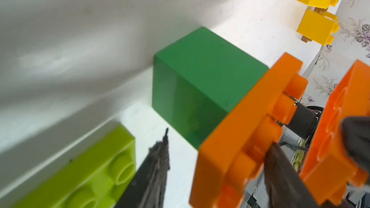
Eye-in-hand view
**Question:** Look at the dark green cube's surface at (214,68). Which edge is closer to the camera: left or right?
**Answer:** left

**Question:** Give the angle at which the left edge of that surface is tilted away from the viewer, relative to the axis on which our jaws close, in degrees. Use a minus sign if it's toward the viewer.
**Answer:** -13

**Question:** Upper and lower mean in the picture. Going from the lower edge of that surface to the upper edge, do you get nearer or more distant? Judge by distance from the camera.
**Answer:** more distant

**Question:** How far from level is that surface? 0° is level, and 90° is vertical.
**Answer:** 84 degrees

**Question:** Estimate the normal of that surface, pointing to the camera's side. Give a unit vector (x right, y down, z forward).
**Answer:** [0.14, -0.57, -0.81]

